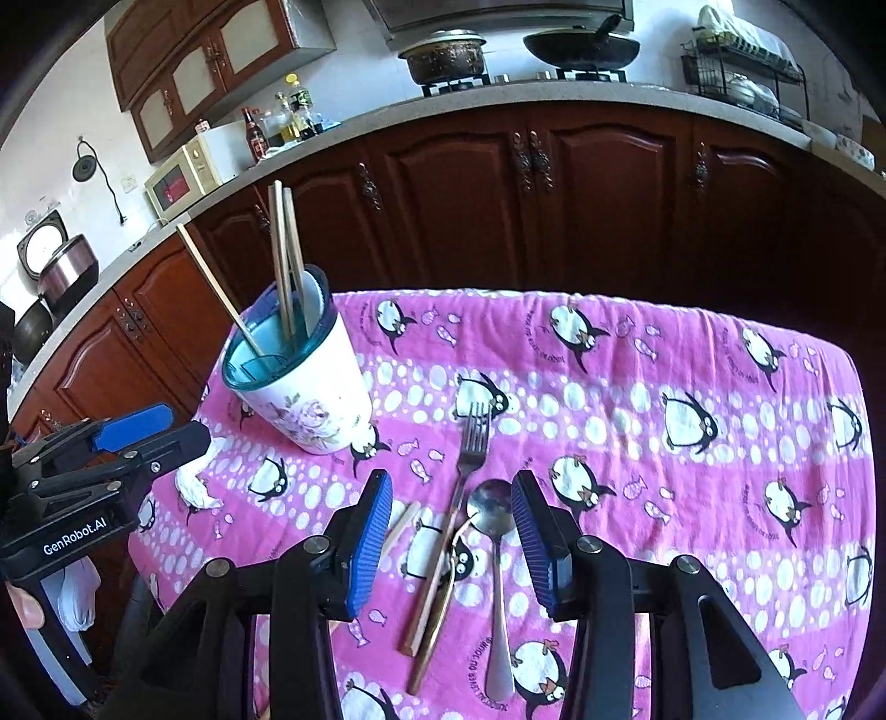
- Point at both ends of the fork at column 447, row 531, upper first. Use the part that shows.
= column 484, row 404 and column 406, row 655
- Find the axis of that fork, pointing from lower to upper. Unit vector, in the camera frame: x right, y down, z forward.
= x=0.28, y=-0.68, z=0.68
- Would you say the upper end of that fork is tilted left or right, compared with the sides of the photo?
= right
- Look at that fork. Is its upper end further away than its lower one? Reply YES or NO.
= YES
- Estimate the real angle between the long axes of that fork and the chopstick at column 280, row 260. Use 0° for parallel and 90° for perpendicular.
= 68 deg
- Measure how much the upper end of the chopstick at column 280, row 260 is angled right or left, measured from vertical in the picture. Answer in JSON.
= {"direction": "left", "degrees": 6}
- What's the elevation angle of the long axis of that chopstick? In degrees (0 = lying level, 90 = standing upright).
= 67 deg
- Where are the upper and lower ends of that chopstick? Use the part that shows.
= column 275, row 180 and column 291, row 340
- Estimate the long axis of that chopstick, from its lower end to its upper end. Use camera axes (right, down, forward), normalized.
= x=-0.02, y=-0.93, z=-0.38
